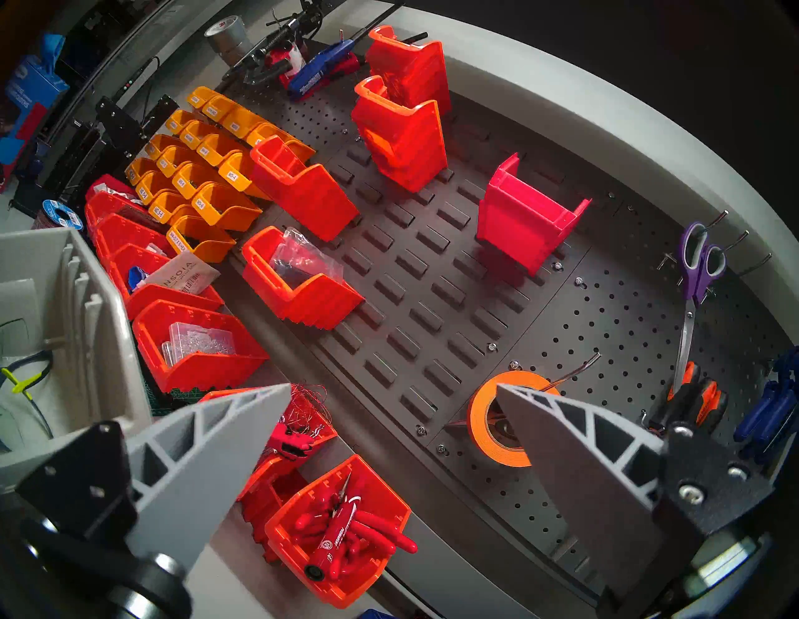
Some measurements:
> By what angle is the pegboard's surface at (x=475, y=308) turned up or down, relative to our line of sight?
12° up
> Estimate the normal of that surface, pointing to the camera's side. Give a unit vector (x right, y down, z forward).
(-0.20, -0.21, -0.96)
